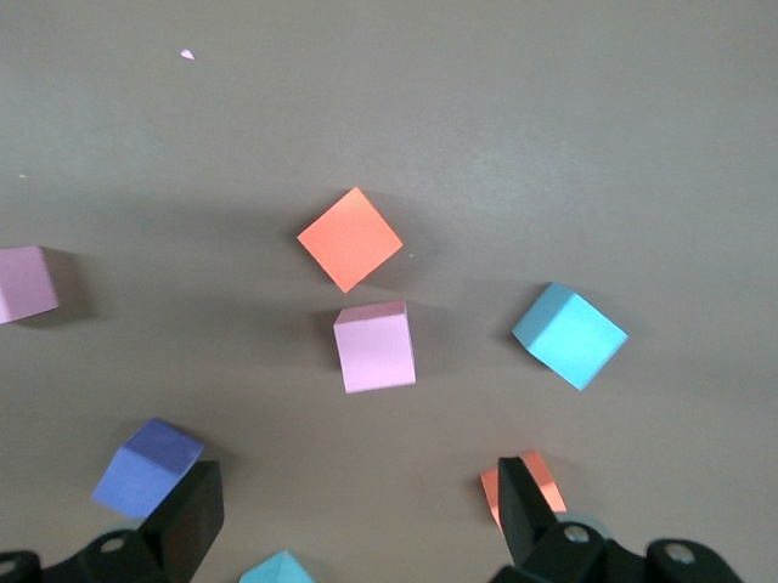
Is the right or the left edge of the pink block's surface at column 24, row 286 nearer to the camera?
Left
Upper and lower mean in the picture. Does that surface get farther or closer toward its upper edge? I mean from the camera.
Farther
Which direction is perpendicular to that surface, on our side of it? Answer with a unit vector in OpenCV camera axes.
[0.98, -0.19, -0.02]
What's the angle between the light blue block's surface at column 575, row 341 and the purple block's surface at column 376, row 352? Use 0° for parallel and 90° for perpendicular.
3°
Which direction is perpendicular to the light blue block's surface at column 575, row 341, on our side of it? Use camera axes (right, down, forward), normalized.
[-0.07, 0.19, -0.98]
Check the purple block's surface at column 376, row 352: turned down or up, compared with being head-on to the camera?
Down
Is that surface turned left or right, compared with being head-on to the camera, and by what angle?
2° left
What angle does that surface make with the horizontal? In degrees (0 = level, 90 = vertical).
1°
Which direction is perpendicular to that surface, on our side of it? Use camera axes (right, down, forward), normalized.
[-0.01, 0.18, -0.98]
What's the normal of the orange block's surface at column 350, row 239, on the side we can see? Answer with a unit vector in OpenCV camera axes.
[-0.01, 0.19, -0.98]
